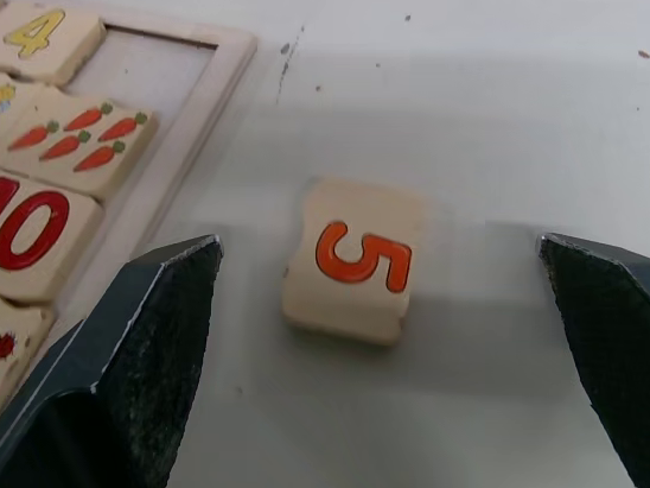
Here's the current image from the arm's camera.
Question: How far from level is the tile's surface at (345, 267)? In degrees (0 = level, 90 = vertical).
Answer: 3°

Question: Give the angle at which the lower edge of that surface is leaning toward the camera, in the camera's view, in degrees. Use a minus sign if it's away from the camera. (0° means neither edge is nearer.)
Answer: 24

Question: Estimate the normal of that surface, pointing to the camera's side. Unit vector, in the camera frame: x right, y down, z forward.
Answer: x=-0.06, y=-0.46, z=-0.89

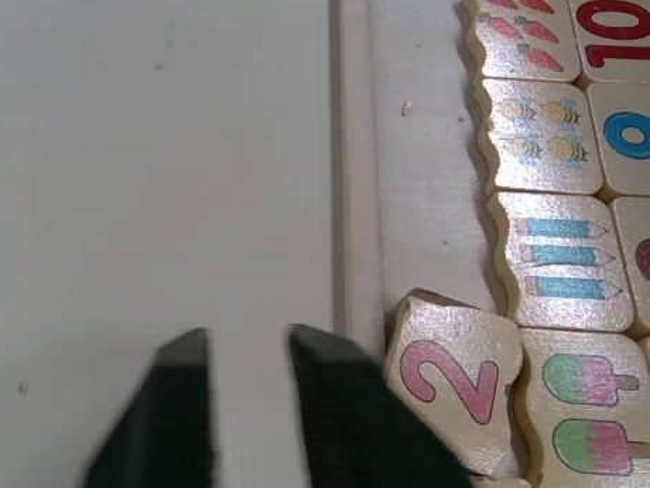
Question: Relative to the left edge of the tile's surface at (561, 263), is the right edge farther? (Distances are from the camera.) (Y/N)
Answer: Y

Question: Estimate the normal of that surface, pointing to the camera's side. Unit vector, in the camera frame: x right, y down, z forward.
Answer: x=0.16, y=-0.46, z=-0.87

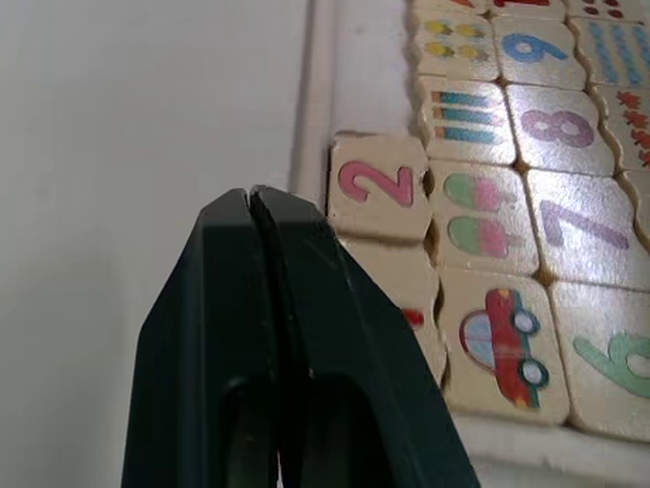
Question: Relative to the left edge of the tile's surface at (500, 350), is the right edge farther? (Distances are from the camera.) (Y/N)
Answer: Y

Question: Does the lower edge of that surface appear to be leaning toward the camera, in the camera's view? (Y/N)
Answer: Y

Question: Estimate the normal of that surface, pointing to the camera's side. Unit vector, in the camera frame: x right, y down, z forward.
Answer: x=0.14, y=-0.48, z=-0.87

